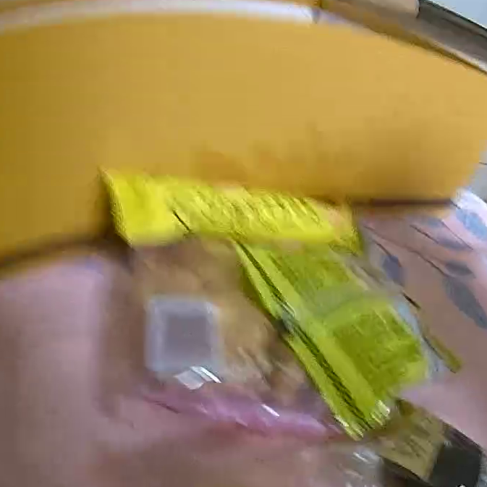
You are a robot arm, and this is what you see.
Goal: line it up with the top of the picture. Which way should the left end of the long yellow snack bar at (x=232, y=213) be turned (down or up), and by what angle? turn it 5° down
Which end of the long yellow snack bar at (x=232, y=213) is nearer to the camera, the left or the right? the left end
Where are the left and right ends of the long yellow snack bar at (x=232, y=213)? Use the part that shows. (x=101, y=208) and (x=361, y=232)
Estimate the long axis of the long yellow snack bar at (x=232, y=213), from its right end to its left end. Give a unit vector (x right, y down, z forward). (-0.84, -0.05, -0.53)
